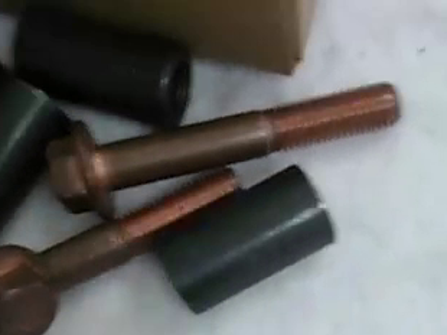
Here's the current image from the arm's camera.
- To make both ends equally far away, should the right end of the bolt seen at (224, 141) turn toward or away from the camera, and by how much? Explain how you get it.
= Ends: right (397, 98); left (51, 183)
Axis, left to right (right, down, forward): (0.97, -0.24, 0.07)
Result: turn it 5 deg toward the camera
